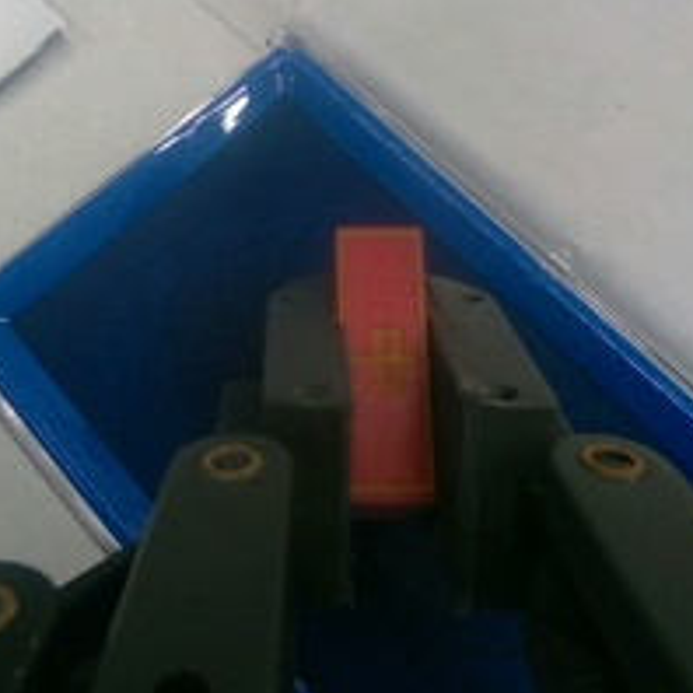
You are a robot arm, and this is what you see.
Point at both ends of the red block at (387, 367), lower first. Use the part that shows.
(400, 512) and (374, 226)

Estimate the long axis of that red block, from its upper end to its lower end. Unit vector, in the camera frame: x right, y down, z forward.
[0.07, 0.94, -0.33]

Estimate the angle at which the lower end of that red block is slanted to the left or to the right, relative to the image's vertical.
5 degrees right

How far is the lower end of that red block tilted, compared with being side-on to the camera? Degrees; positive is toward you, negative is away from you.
18

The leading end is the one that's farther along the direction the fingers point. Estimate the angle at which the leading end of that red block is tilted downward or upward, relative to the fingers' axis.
49 degrees up

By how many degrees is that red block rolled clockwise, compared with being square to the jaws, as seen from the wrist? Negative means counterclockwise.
-4

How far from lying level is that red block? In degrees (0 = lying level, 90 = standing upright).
3 degrees

